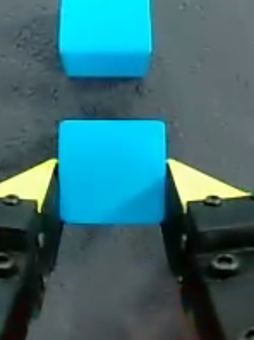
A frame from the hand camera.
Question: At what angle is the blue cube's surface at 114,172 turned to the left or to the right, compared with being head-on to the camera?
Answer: 0 degrees

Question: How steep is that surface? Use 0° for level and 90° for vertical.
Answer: 2 degrees

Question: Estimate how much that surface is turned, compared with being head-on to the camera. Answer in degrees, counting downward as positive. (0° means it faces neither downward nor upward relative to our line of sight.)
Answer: -1

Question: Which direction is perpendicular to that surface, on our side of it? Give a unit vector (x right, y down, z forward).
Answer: x=0.04, y=-0.03, z=-1.00

